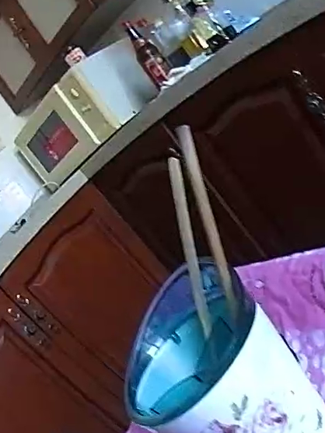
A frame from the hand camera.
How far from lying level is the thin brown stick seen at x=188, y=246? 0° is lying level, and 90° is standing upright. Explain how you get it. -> Ends: lower x=208, y=337; upper x=173, y=154
Axis, upper to lower (right, down, forward): (0.20, 0.98, -0.07)
Up: (-0.64, -0.75, -0.16)
Result: 59 degrees
